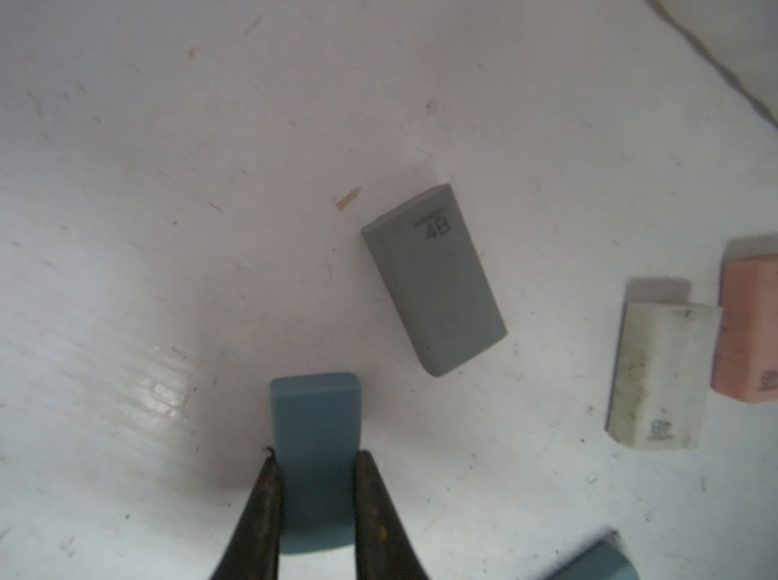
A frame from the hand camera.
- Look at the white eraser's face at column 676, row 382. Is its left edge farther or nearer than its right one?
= nearer
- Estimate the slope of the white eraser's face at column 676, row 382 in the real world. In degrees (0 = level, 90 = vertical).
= 1 deg
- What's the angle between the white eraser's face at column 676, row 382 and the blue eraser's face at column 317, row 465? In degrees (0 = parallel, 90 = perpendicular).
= 4 deg
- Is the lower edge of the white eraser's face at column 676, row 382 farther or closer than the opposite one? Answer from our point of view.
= farther
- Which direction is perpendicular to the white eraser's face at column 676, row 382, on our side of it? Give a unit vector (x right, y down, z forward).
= x=0.34, y=0.16, z=-0.93
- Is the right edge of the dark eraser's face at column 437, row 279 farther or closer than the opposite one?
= farther
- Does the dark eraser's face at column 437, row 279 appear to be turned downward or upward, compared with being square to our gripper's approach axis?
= upward
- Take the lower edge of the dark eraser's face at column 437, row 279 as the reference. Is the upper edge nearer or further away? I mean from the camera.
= nearer
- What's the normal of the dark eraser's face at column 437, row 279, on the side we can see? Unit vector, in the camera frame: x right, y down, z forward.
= x=0.32, y=0.19, z=-0.93
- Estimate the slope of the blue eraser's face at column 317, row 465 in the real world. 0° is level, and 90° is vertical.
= 5 deg
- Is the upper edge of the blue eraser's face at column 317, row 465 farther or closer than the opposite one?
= closer
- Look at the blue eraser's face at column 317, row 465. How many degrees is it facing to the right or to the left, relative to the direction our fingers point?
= 6 deg to the right
